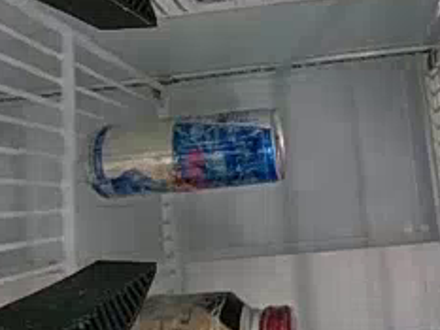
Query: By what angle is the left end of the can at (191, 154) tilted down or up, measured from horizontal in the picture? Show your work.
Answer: Ends: left (87, 166); right (284, 144)
Result: Down by 6°
